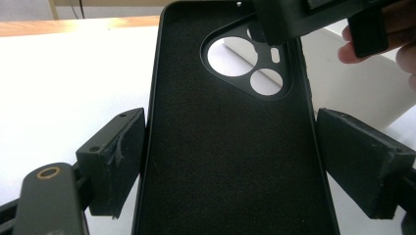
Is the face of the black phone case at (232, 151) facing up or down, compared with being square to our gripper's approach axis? Up
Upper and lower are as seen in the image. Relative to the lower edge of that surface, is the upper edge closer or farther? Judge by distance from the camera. Farther
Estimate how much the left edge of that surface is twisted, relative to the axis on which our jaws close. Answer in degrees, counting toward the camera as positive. -1
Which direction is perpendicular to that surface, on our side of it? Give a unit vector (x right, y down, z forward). x=-0.03, y=-0.45, z=-0.89
